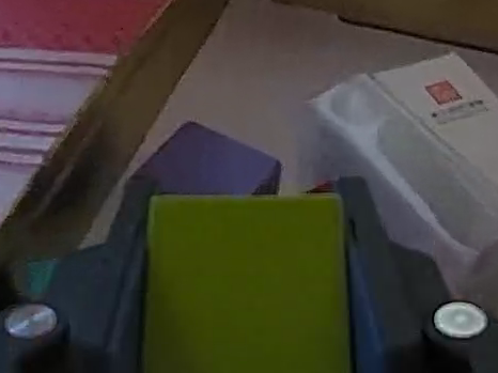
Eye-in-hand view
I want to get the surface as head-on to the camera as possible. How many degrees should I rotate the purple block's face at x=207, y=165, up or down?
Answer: turn it down by 44°
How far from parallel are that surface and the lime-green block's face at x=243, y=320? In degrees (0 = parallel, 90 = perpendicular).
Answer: 20°
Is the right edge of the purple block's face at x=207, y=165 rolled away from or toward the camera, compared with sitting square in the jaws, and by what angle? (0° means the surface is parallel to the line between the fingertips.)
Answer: 0°
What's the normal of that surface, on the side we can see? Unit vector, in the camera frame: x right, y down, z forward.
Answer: [0.02, -0.68, -0.74]
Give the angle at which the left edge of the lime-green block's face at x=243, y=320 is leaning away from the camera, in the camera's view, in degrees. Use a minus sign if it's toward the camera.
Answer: 2
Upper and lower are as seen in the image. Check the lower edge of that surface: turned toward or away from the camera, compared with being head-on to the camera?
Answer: toward the camera
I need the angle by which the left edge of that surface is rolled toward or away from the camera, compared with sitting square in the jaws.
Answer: away from the camera by 2°
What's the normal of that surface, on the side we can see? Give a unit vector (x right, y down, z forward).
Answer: [-0.02, -0.38, -0.92]
